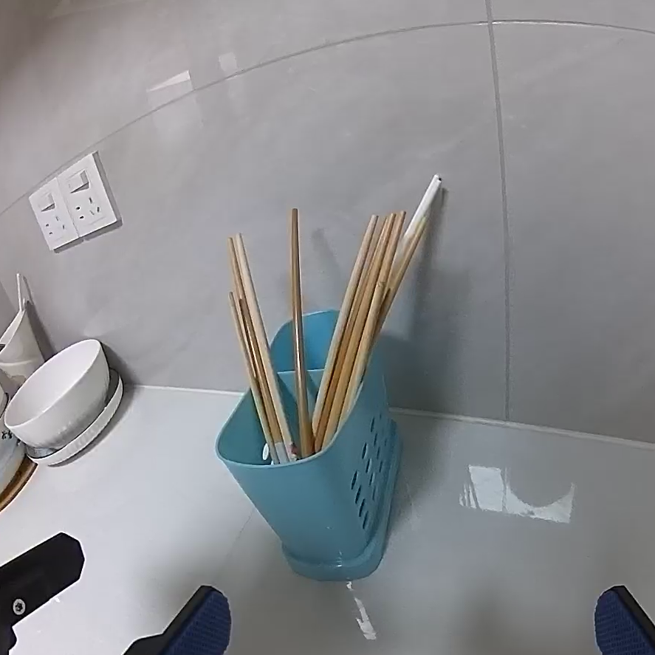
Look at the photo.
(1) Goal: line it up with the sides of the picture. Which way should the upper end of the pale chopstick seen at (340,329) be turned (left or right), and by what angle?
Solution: turn it 16° left
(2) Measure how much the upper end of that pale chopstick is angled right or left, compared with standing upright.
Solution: 33° right
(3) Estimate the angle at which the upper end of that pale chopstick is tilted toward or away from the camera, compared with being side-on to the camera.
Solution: 4° toward the camera
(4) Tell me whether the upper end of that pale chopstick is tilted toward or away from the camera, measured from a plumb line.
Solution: away from the camera
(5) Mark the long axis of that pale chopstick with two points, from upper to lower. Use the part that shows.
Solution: (375,215) and (309,446)
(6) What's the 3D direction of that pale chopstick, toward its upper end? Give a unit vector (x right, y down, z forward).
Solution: (0.25, -0.96, -0.07)
